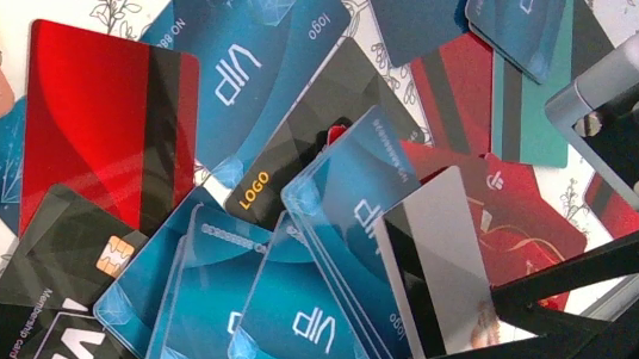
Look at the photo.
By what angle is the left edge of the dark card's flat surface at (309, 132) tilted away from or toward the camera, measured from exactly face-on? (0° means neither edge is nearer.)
41° toward

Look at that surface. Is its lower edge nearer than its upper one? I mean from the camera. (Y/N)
Y

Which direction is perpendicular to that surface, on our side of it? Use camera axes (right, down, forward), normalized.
x=0.66, y=-0.13, z=-0.74

